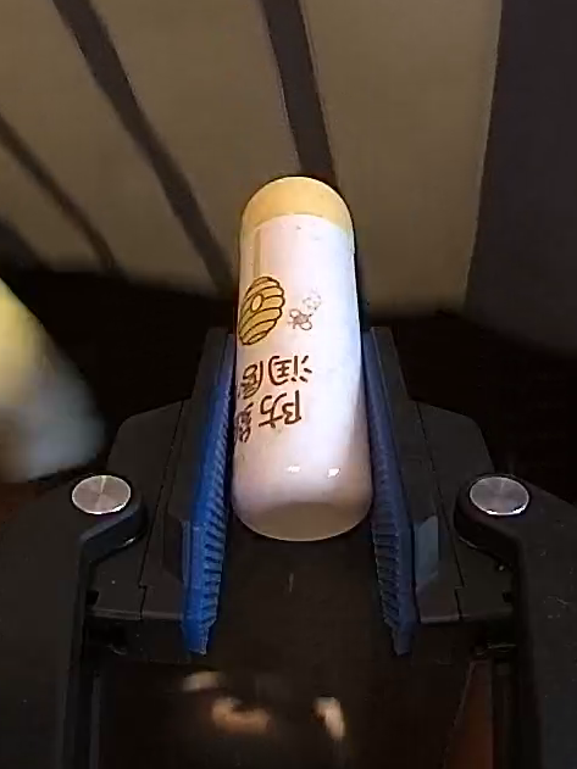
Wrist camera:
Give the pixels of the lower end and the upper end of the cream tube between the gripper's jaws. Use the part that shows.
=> [296, 540] and [296, 177]
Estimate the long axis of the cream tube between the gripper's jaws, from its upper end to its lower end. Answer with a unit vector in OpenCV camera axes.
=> x=-0.01, y=0.81, z=-0.58
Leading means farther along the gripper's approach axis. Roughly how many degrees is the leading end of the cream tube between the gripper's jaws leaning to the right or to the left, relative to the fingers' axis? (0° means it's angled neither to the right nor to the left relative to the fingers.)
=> 0°.
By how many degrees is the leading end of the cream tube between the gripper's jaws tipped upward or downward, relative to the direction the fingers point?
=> 24° upward.
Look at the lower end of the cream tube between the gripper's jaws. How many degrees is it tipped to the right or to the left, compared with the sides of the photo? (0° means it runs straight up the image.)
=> 0°.
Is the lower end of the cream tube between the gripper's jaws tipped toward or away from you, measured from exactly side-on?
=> Toward me.
